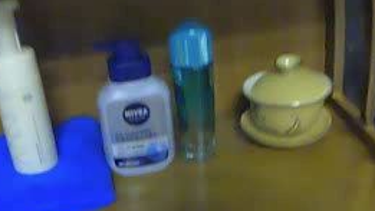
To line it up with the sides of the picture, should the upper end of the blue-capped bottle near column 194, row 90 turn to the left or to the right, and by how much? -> turn it to the right by 4 degrees
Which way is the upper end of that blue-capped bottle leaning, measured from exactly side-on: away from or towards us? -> towards us
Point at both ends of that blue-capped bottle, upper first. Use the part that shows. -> column 187, row 20 and column 197, row 160
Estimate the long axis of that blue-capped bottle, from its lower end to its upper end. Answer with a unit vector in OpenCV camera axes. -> (-0.06, -0.87, -0.48)
